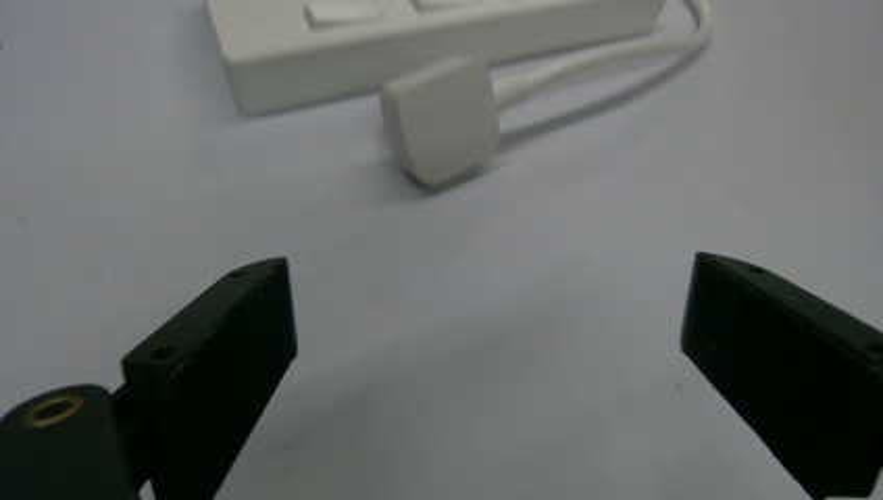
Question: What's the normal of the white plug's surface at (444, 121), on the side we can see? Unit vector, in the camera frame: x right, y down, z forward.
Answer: (0.49, 0.43, -0.76)

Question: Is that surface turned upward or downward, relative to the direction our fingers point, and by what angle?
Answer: 12° down

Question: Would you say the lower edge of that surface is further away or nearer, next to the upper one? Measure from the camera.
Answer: further away

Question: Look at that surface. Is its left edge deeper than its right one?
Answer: no

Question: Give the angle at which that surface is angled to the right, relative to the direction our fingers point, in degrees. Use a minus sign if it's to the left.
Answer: 30

